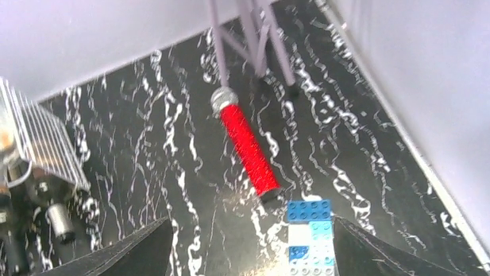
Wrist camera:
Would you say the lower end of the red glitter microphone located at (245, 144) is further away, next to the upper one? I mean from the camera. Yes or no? No
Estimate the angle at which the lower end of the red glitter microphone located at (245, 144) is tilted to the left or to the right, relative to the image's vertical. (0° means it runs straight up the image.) 26° right
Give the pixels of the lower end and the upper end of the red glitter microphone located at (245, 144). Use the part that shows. (272, 198) and (217, 88)
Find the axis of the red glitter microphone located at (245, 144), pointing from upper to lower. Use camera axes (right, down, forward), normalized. (0.39, 0.76, -0.52)
